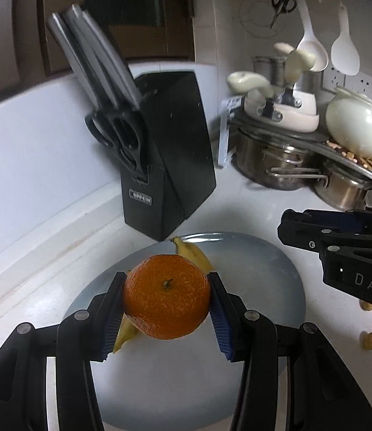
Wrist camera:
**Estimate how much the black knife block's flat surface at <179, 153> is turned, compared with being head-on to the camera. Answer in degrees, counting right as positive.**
56

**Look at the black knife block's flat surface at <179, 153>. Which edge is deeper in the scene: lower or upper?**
The lower edge.

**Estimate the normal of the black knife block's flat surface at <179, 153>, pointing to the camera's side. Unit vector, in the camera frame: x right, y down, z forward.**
x=0.82, y=0.39, z=-0.42

